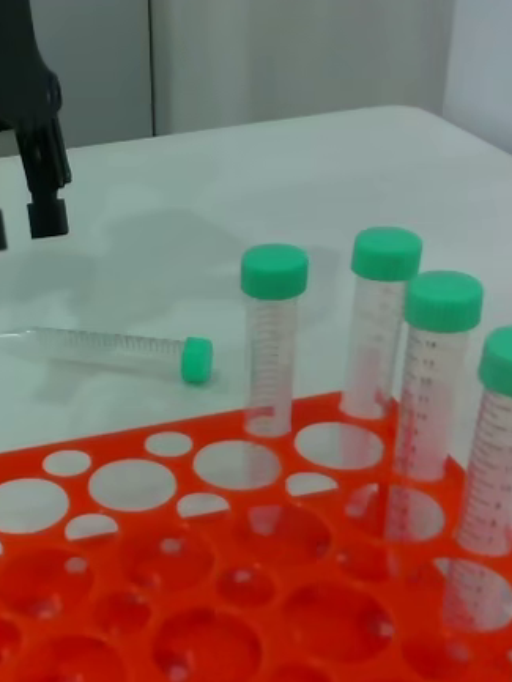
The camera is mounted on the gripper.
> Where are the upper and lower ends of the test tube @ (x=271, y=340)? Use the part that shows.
(x=275, y=245) and (x=267, y=436)
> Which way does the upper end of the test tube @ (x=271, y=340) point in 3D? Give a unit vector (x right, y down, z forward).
(0.02, -0.79, -0.61)
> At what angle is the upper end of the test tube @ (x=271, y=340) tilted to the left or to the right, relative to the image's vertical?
2° right
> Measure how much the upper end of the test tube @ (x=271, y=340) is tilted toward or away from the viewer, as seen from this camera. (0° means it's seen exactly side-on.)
38° toward
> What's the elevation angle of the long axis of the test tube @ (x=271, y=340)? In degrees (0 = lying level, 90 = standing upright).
82°
